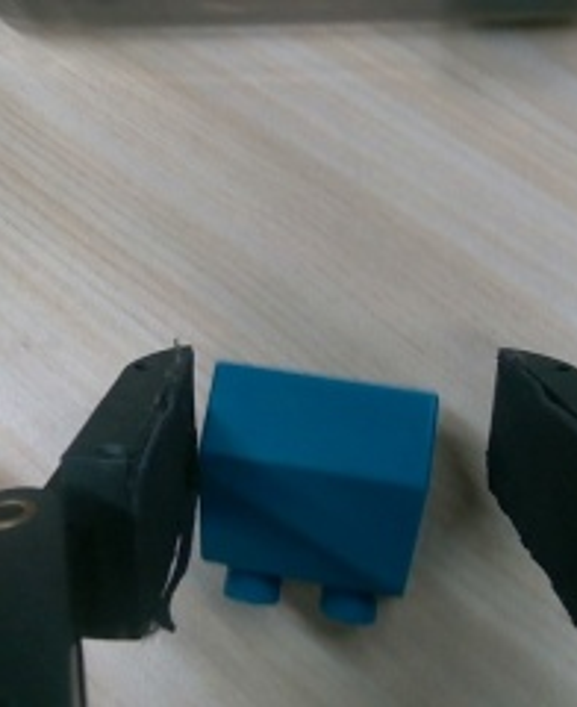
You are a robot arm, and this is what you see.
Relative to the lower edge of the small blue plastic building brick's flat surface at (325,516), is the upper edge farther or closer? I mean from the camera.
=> closer
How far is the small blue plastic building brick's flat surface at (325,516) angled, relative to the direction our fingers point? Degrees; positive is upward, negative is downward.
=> 0
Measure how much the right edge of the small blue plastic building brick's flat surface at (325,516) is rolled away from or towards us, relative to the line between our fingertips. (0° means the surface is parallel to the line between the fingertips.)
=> 8° towards us
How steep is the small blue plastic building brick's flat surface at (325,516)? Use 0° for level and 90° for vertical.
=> 33°
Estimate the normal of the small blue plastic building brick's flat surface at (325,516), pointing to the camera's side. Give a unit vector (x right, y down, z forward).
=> x=-0.13, y=0.31, z=-0.94
